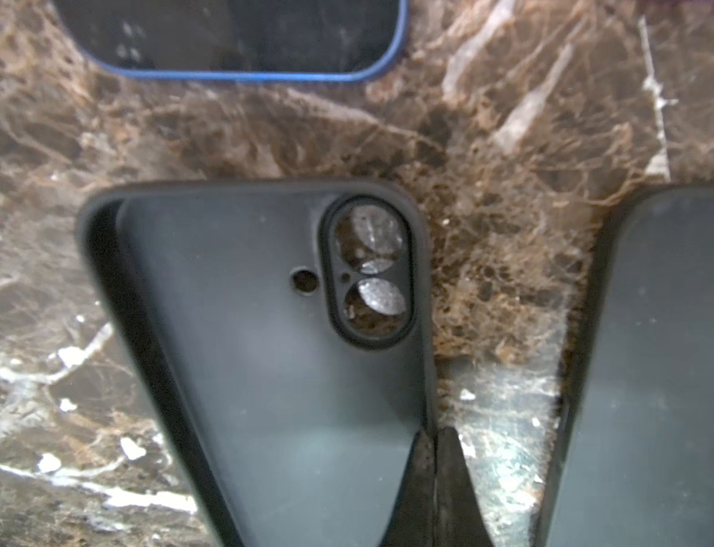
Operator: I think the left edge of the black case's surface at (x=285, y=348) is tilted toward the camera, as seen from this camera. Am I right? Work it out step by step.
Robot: Normal (right, down, forward): [-0.27, 0.37, -0.89]
Result: Nope
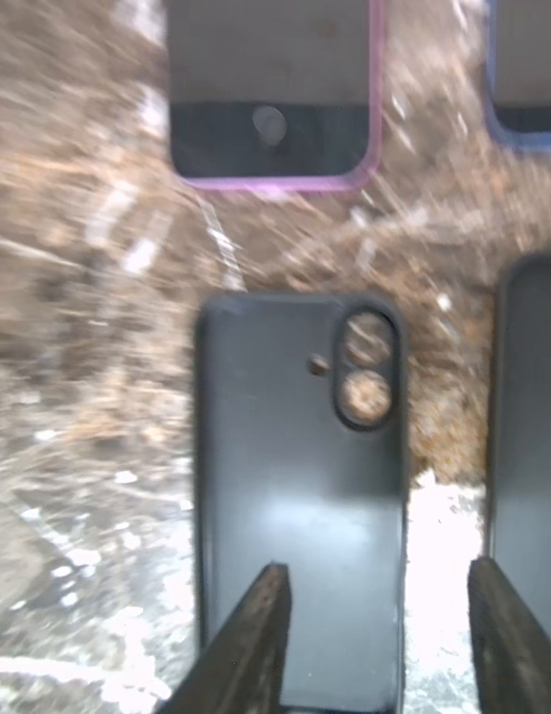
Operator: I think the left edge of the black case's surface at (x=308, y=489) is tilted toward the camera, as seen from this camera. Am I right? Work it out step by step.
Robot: Normal (right, down, forward): [-0.30, 0.08, -0.95]
Result: Nope
